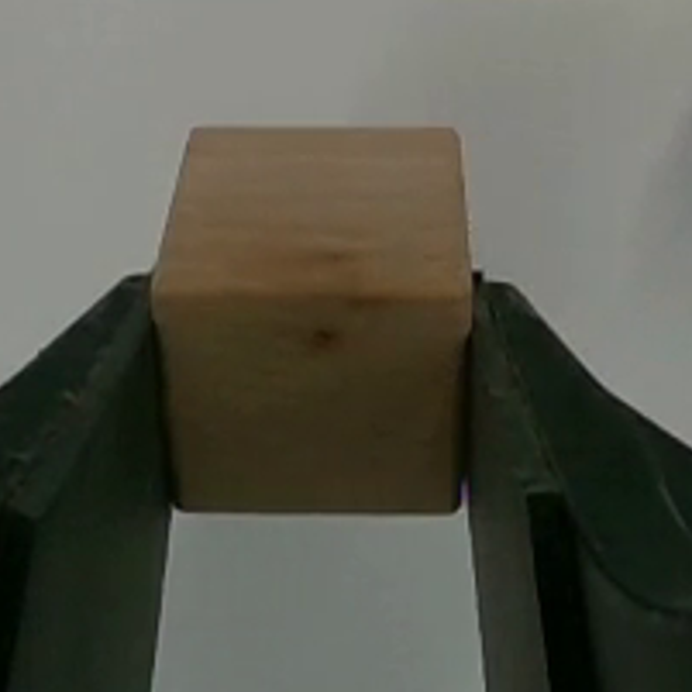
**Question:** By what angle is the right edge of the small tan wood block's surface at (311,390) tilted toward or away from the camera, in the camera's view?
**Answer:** 7° toward the camera

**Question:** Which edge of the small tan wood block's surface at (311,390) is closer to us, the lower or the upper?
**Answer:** The upper edge

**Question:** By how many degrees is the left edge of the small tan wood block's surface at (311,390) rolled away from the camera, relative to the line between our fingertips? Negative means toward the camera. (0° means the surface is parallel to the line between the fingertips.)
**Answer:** 3

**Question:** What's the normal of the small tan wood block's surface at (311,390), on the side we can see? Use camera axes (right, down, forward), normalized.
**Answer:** [-0.07, 0.57, -0.82]

